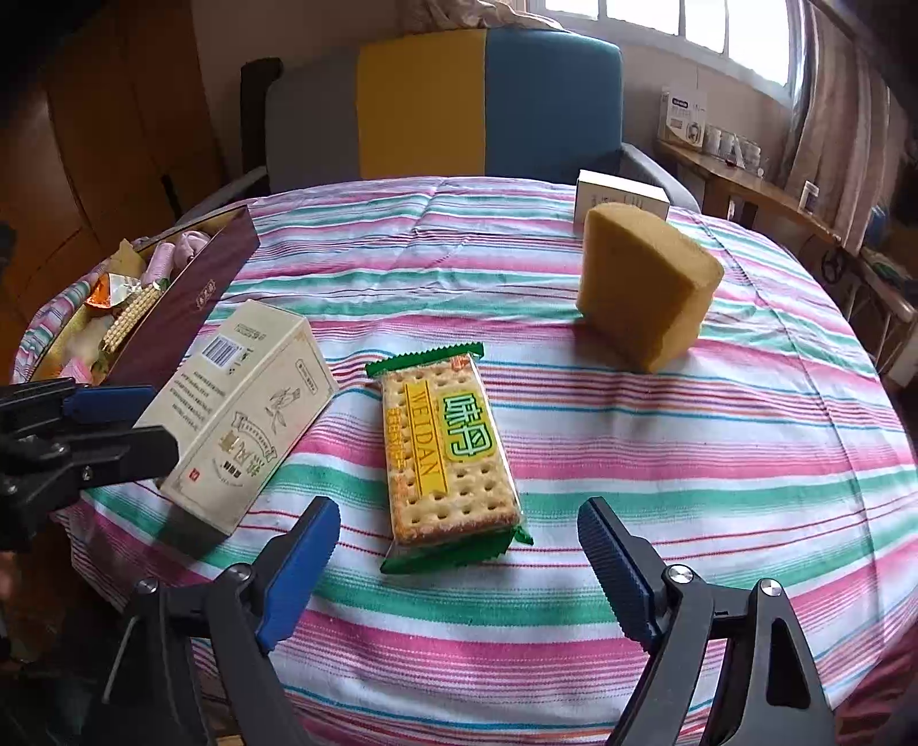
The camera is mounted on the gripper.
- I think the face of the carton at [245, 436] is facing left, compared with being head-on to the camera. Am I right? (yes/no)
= No.
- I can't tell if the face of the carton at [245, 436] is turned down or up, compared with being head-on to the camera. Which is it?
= Down.
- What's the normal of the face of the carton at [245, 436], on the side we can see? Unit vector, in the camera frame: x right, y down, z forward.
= (0.89, 0.19, -0.42)
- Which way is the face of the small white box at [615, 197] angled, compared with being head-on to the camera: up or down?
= Down.
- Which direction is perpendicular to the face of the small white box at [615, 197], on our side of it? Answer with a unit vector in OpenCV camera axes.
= (-0.35, 0.67, -0.66)
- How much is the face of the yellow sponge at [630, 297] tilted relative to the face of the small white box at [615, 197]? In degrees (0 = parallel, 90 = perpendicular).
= 41 deg.
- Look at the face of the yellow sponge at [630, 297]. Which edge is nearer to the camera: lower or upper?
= The upper edge.
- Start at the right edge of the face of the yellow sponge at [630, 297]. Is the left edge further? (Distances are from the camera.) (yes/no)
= Yes.
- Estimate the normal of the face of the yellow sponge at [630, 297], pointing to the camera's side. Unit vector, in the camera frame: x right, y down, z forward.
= (-0.88, 0.35, -0.32)
